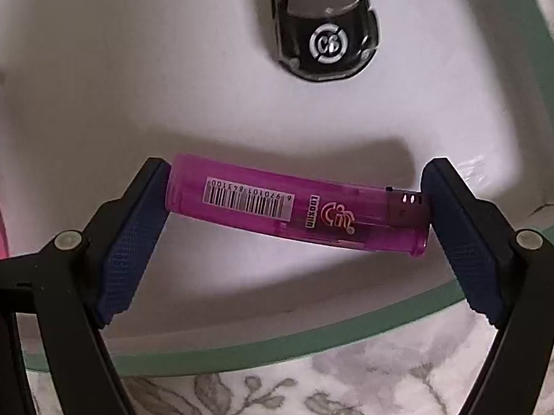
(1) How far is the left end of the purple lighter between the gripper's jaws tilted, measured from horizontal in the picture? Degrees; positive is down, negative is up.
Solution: -10
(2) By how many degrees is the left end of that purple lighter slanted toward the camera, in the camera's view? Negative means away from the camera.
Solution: -2
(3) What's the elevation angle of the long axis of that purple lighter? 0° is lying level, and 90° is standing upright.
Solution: 2°
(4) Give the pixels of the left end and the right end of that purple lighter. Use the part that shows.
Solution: 167,180 and 430,226
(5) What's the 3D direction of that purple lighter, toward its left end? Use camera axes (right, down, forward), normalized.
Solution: [-0.98, -0.19, 0.08]
